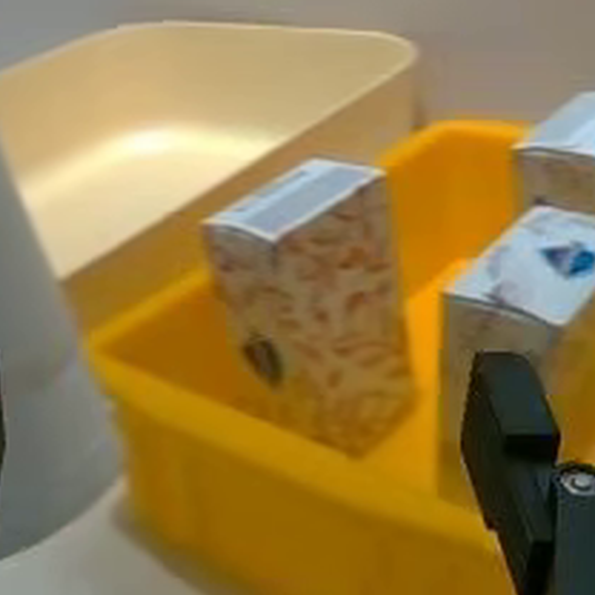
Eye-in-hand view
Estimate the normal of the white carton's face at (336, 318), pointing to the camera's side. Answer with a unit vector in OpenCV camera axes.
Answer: [0.75, 0.19, -0.64]
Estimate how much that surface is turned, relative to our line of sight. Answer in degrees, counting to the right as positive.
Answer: 52
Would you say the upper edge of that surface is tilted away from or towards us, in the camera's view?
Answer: Towards.
